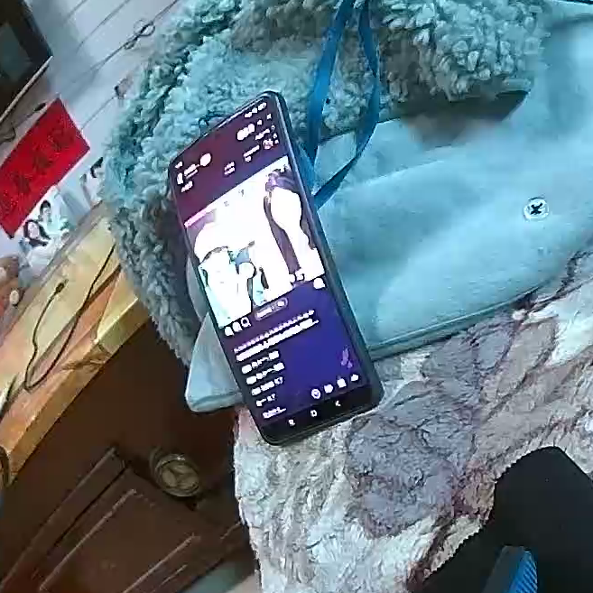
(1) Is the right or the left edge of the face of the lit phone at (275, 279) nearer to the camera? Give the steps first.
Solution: Normal (right, down, forward): x=-0.49, y=0.16, z=-0.86
Result: Right.
